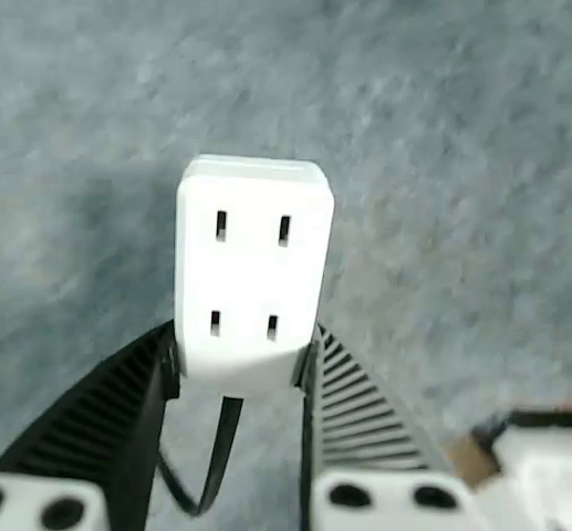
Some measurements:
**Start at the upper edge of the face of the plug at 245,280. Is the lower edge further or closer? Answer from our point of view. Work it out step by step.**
Normal (right, down, forward): [0.01, 0.44, -0.90]
Result: Further

